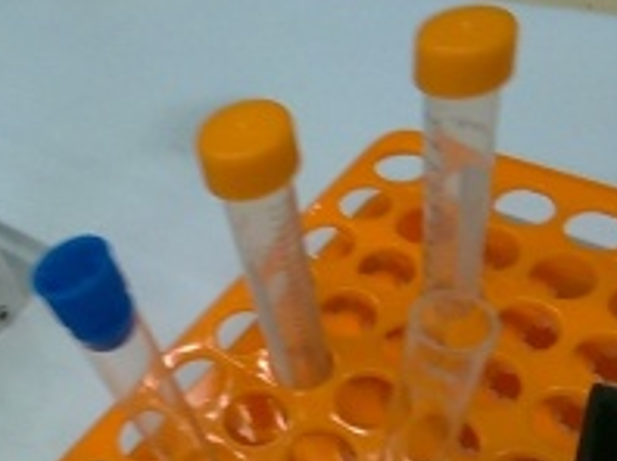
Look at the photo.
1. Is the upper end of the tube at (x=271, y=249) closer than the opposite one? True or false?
True
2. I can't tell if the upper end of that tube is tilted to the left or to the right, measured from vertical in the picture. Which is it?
Left
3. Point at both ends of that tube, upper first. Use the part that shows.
(x=233, y=104) and (x=307, y=387)
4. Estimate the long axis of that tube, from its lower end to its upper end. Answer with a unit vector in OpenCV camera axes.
x=-0.15, y=-0.70, z=-0.69
